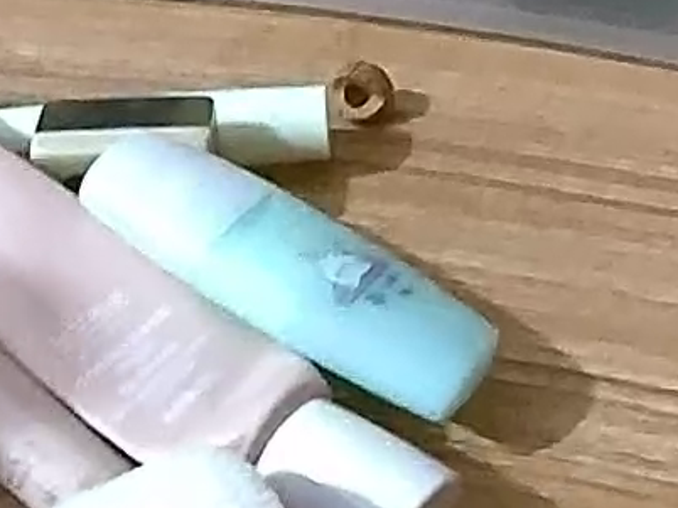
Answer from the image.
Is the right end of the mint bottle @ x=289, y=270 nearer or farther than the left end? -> Nearer
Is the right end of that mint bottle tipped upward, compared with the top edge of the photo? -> No
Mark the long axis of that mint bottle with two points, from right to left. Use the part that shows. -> x=480, y=387 and x=96, y=155
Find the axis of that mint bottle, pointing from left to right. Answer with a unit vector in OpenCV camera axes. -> (0.82, 0.48, -0.31)
